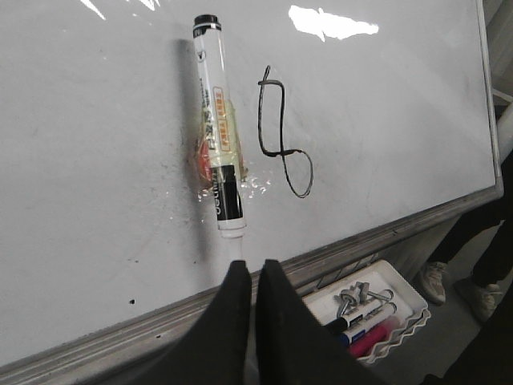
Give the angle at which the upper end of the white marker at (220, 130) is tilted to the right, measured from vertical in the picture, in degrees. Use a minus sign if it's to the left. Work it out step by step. Ends: upper (206, 14); lower (232, 237)
Result: -7
